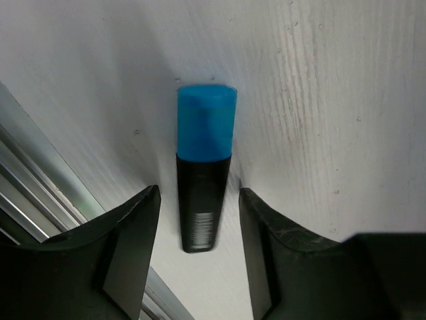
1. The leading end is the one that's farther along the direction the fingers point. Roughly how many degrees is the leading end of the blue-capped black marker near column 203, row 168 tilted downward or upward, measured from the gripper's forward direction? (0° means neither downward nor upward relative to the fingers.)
up by 71 degrees
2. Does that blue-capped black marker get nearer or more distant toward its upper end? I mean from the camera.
nearer
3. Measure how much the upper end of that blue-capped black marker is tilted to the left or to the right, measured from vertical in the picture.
right by 4 degrees
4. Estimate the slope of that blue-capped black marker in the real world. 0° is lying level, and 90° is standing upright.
2 degrees
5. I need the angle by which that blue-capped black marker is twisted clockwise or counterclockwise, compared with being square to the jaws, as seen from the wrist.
CW by 4 degrees
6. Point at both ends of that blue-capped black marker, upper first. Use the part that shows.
column 208, row 84 and column 197, row 252
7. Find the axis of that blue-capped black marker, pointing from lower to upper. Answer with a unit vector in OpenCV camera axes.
x=0.07, y=-0.85, z=-0.52
